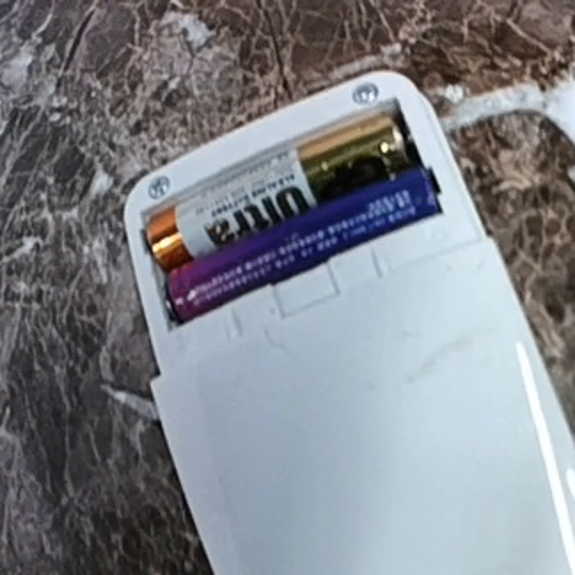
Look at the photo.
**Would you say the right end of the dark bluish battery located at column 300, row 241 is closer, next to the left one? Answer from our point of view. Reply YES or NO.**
YES

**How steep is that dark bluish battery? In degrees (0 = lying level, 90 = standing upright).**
0 degrees

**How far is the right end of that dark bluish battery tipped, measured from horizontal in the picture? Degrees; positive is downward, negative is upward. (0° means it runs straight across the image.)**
-23

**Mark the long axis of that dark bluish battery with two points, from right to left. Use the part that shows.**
column 436, row 188 and column 168, row 303

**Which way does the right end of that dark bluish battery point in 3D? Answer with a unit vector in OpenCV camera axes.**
[0.90, -0.38, -0.22]

